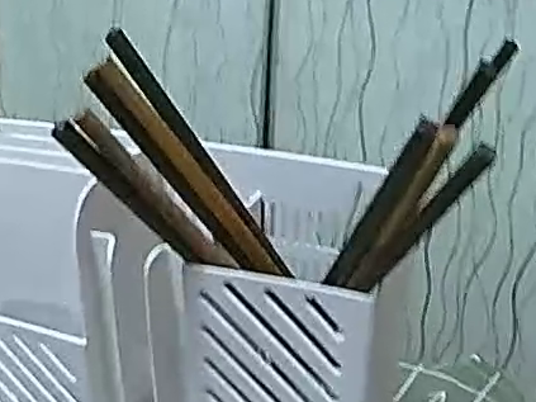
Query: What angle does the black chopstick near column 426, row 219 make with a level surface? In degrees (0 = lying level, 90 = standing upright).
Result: 55 degrees
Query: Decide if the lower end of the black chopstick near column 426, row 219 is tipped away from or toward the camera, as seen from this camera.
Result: away from the camera
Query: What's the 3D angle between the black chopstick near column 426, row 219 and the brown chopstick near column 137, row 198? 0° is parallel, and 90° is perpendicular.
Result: 56 degrees
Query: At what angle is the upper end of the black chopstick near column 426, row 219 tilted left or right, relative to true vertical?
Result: 26 degrees right
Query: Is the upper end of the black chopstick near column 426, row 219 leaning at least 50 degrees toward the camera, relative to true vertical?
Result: no
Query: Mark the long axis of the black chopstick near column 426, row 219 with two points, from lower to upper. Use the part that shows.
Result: column 361, row 292 and column 492, row 147
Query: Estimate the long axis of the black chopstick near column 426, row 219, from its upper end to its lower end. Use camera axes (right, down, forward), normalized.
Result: [-0.33, 0.56, 0.77]
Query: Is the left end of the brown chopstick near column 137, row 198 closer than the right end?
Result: yes
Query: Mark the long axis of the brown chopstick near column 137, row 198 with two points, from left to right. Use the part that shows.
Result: column 53, row 125 and column 221, row 271
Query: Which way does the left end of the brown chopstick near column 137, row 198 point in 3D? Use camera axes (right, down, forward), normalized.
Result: [-0.59, -0.59, -0.56]
